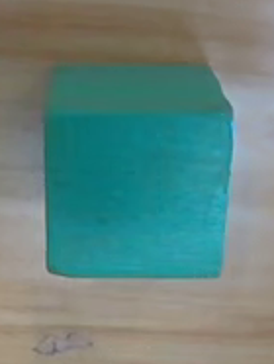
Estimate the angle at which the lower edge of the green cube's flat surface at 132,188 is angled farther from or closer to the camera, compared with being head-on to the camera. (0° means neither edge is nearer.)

Farther by 23 degrees.

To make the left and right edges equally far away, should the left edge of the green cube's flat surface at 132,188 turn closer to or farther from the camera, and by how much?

Turn it farther from the camera by 2 degrees.

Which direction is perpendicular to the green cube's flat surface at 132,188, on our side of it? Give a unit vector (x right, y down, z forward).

x=0.04, y=0.38, z=-0.92

